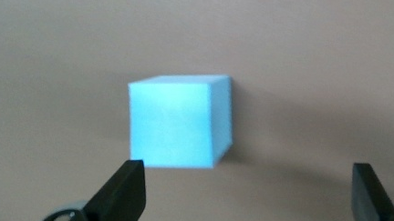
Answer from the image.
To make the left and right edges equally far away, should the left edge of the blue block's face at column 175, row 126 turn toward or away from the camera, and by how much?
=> turn it toward the camera by 20°
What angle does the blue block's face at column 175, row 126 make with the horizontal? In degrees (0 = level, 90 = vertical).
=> 2°
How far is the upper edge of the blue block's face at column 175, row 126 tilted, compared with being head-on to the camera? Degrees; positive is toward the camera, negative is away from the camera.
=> 12
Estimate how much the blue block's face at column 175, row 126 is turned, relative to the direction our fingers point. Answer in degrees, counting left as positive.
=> 4
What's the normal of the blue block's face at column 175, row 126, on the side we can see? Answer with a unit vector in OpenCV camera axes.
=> (-0.28, 0.16, -0.95)
